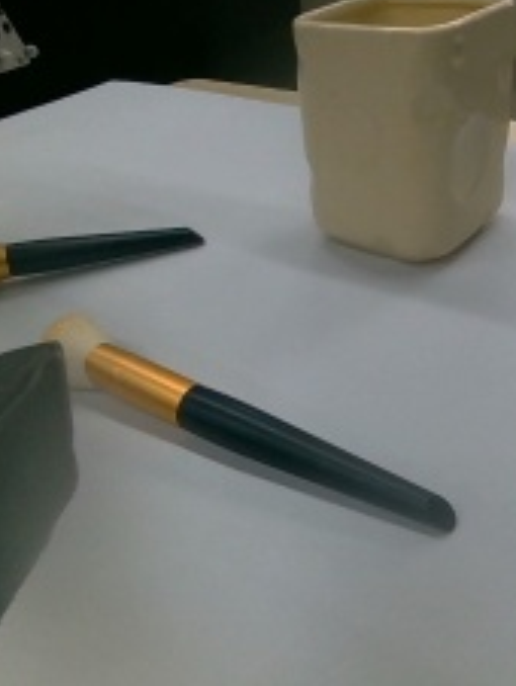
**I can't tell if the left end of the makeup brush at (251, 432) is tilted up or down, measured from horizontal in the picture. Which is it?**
up

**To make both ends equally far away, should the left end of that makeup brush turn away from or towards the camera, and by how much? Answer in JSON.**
{"turn": "towards", "degrees": 29}

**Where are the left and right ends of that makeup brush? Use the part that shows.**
(42, 341) and (456, 520)

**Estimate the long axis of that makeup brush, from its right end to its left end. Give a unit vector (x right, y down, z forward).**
(-0.83, -0.31, 0.47)

